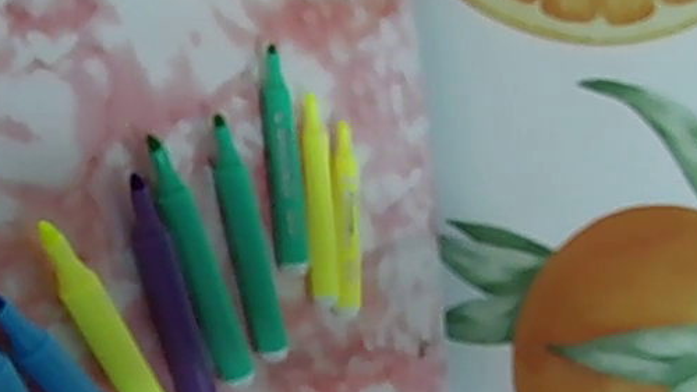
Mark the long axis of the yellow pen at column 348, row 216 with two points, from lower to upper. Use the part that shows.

column 352, row 311 and column 343, row 121

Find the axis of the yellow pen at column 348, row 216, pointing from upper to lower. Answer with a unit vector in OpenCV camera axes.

(0.04, 0.97, -0.25)

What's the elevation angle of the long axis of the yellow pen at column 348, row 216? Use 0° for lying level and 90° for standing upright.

1°

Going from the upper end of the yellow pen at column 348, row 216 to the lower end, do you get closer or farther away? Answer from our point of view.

closer

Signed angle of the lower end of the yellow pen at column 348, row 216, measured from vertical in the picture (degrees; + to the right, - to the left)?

3

